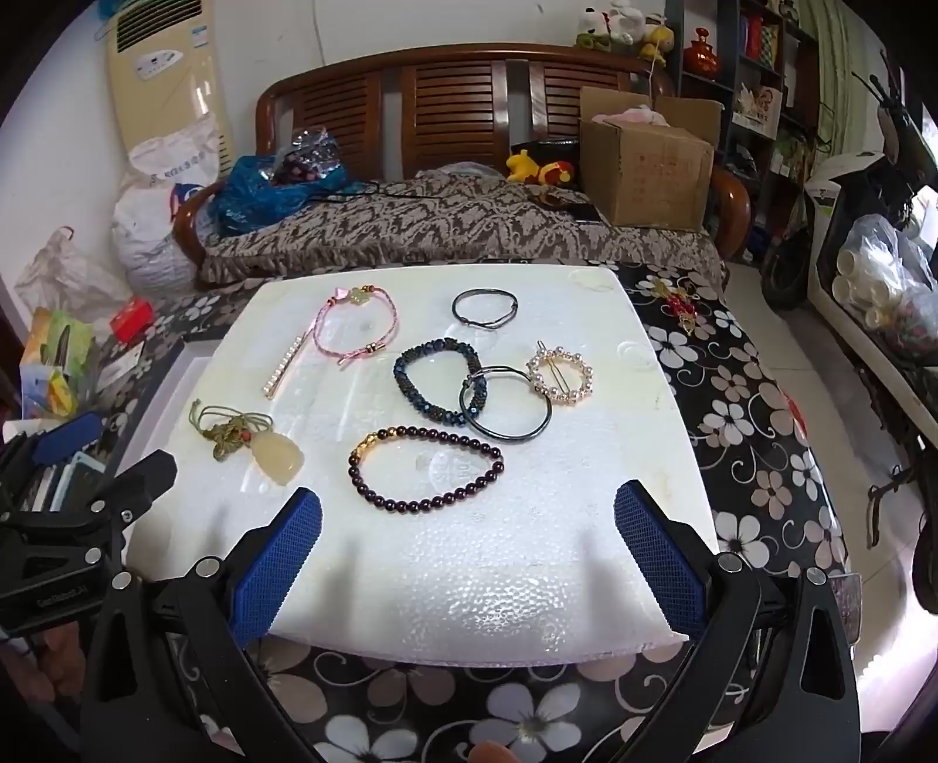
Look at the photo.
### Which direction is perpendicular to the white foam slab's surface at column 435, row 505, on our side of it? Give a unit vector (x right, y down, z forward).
(-0.05, -0.67, -0.74)

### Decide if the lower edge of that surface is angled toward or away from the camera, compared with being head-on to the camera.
toward

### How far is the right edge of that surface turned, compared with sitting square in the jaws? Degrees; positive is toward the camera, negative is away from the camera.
3

